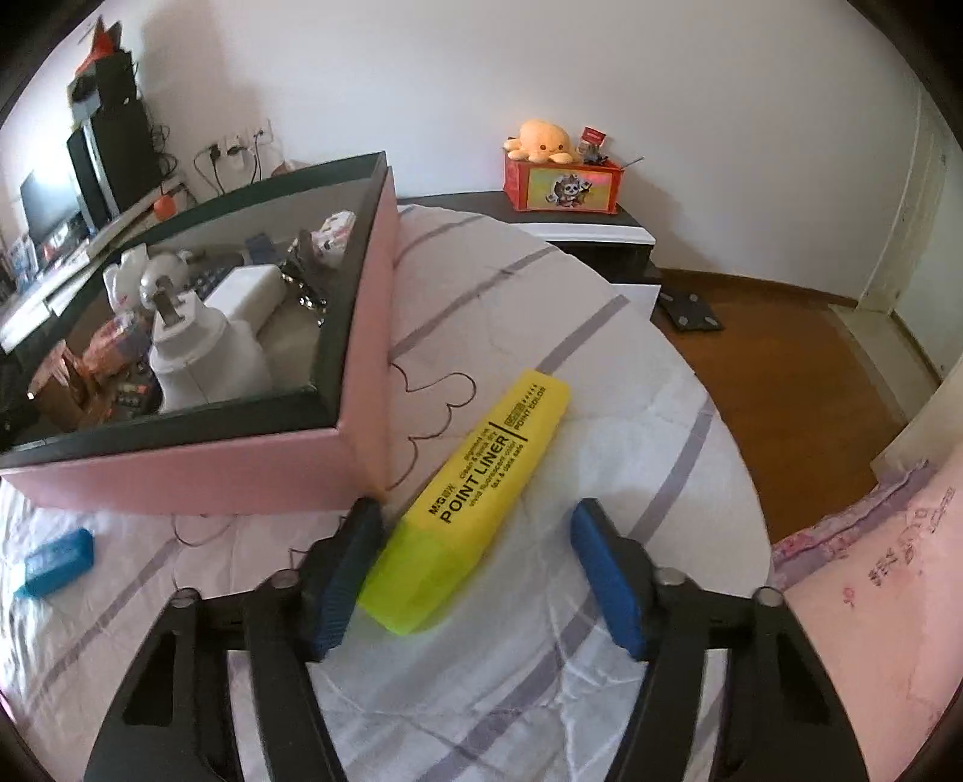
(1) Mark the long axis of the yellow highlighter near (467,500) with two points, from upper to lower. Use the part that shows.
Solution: (550,373) and (380,623)
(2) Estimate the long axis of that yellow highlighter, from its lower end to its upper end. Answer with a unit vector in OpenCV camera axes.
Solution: [0.51, -0.65, 0.57]
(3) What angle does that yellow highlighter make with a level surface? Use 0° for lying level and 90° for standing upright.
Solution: 1 degree
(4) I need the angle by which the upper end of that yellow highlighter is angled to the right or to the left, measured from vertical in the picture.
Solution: 34 degrees to the right
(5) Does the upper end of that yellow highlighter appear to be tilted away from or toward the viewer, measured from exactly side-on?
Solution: Away from the viewer
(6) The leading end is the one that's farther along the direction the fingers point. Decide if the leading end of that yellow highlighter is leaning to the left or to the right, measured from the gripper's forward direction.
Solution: To the right
